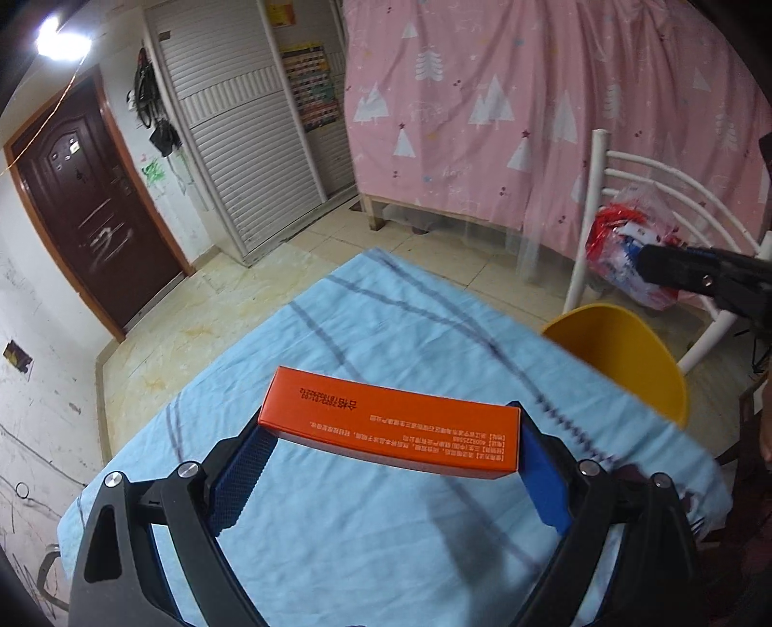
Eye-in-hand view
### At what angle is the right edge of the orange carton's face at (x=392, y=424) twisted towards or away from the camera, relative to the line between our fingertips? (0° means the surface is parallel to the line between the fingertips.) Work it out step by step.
Normal (right, down, forward): x=0.00, y=-0.58, z=-0.82
Line between the fingertips: x=1.00, y=0.01, z=0.01
Result: Towards by 1°

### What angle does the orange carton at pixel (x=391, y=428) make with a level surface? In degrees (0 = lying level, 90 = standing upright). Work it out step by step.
Ends: right (x=521, y=445); left (x=263, y=397)
Axis, left to right (right, down, forward): x=0.98, y=0.16, z=-0.12
Up: x=-0.18, y=-0.68, z=-0.71
Result: 11°

